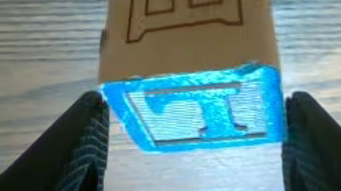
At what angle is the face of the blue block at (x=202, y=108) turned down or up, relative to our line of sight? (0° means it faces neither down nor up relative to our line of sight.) 62 deg down.
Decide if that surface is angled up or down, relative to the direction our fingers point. Down.
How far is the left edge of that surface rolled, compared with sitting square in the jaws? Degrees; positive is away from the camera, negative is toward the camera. 1
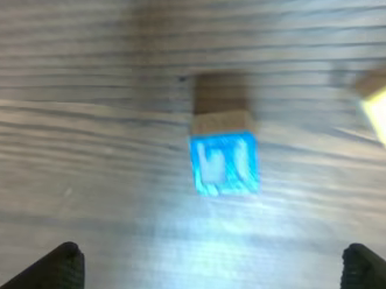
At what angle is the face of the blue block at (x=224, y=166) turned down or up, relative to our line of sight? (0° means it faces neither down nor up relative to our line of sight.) 23 deg down.
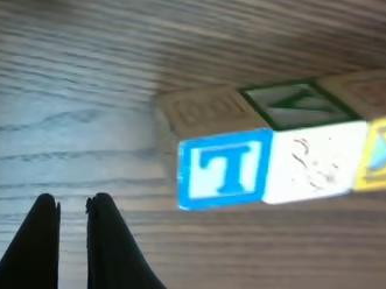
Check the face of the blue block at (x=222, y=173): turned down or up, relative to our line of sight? Down.
